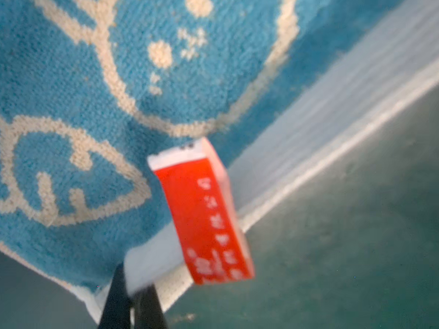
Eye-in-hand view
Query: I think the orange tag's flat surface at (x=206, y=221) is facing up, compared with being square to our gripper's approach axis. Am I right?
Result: yes
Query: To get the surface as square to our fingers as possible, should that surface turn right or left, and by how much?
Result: turn it right by 14°
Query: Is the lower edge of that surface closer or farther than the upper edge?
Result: farther
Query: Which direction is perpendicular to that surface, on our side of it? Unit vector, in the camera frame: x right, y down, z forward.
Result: (0.10, 0.35, -0.93)
